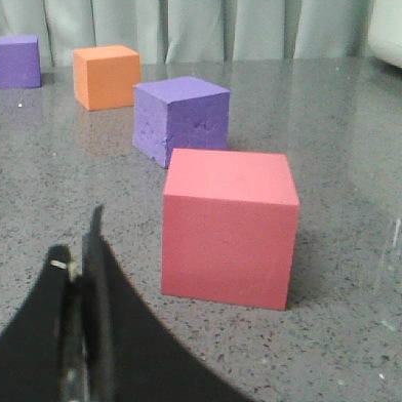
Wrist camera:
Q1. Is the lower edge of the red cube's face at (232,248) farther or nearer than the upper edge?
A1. farther

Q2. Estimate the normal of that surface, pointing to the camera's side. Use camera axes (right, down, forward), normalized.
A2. [-0.05, 0.47, -0.88]

